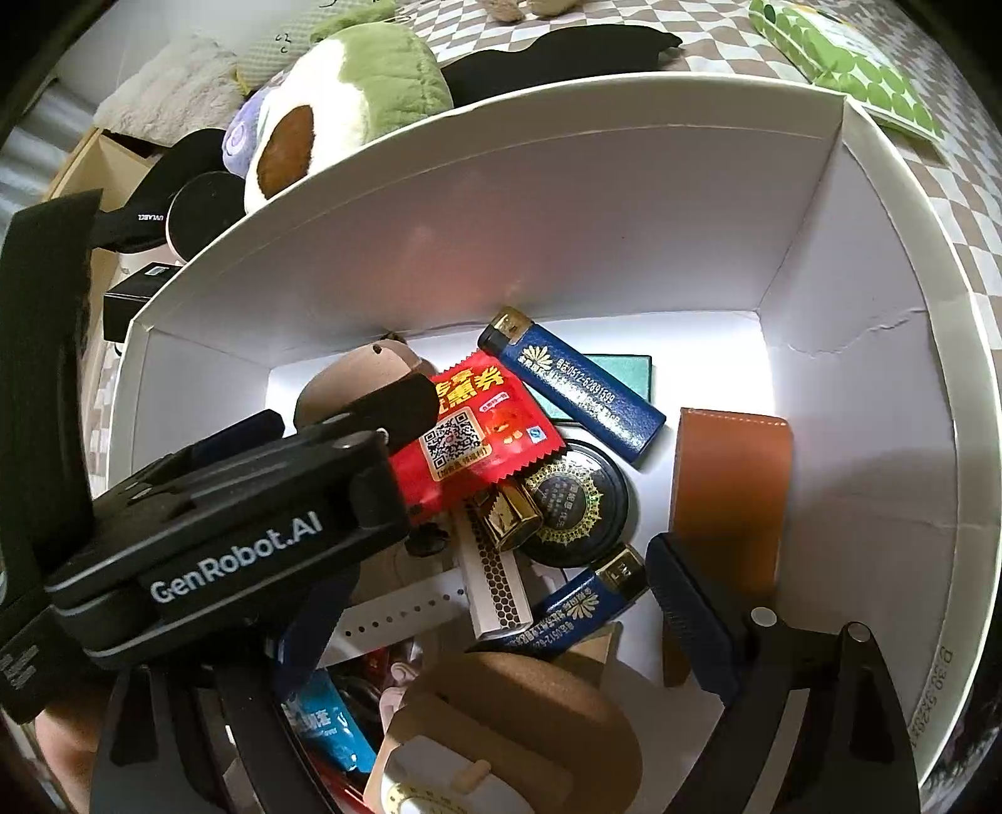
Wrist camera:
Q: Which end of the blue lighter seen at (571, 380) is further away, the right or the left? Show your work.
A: Ends: right (648, 444); left (491, 320)
Axis, left to right (right, down, forward): [0.69, 0.61, -0.39]
Result: The left end.
